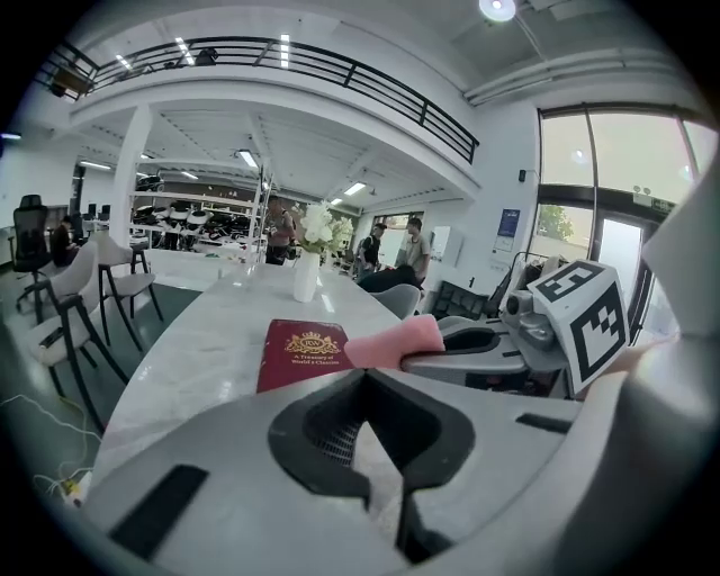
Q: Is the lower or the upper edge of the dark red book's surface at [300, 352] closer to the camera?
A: The lower edge
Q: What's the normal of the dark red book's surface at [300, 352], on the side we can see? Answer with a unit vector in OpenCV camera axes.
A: (0.24, -0.94, -0.26)
